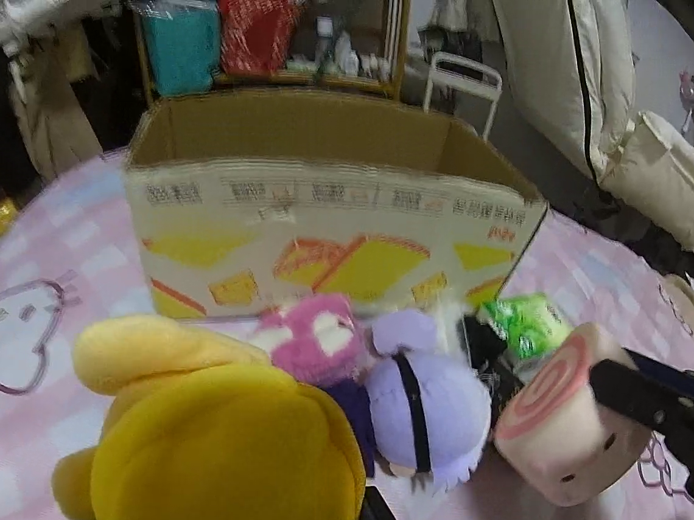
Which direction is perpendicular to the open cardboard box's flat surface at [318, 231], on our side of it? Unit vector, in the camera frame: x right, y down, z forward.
x=0.21, y=0.68, z=-0.70
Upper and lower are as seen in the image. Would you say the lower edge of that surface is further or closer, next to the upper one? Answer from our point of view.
further
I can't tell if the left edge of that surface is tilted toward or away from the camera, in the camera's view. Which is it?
toward the camera
